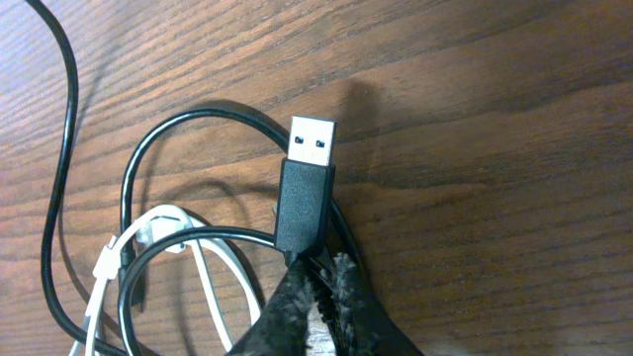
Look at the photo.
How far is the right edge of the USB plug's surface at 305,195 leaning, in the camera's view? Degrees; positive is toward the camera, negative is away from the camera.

15

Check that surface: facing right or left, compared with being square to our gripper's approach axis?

Left

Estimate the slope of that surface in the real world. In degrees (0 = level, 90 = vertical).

13°

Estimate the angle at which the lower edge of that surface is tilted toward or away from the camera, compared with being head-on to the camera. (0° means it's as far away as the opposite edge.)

7° away from the camera

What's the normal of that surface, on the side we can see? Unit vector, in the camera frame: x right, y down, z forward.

[-0.22, 0.06, -0.97]

